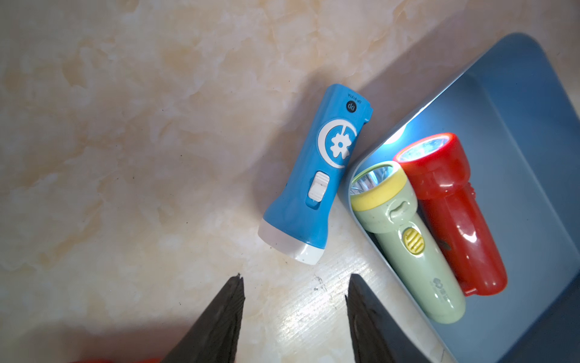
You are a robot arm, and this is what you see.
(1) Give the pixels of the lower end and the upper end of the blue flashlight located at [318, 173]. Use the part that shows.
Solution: [288, 255] and [350, 88]
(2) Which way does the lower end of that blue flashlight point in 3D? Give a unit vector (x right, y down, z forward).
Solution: (-0.38, 0.91, -0.17)
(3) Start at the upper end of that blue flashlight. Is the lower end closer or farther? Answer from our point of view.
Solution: closer
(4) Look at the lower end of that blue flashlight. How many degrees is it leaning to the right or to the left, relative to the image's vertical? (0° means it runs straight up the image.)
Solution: left by 20 degrees
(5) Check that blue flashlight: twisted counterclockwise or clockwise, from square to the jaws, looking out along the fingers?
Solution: CW
